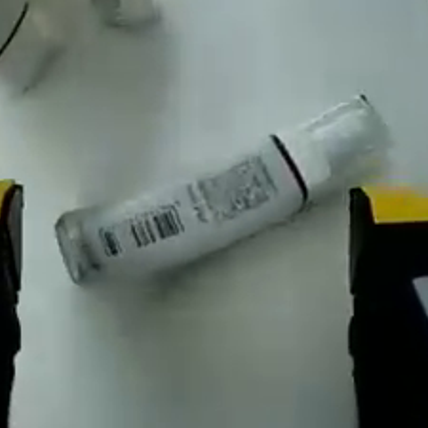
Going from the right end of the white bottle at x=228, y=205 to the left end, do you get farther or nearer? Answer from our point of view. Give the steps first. Ends: left x=64, y=265; right x=383, y=122
Axis, right to left (right, down, forward): x=-0.90, y=0.40, z=-0.16
Result: Nearer.
